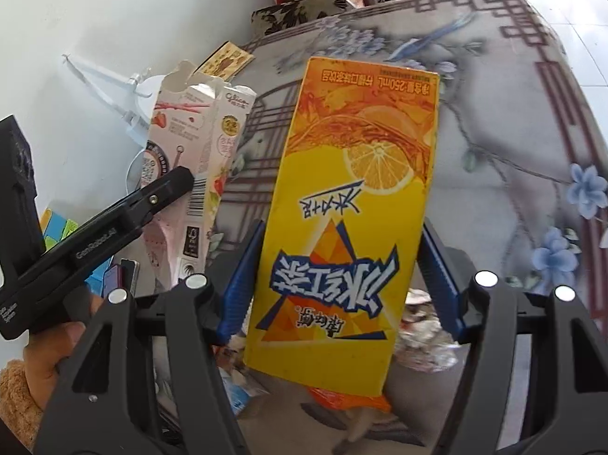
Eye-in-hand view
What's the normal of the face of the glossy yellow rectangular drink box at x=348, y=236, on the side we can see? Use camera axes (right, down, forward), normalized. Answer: [-0.24, -0.05, -0.97]
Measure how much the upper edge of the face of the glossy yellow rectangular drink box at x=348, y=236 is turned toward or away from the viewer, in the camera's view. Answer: Away from the viewer by 1 degree
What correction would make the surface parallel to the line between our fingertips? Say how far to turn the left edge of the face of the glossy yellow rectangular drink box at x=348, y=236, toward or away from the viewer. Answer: Turn it toward the viewer by 7 degrees
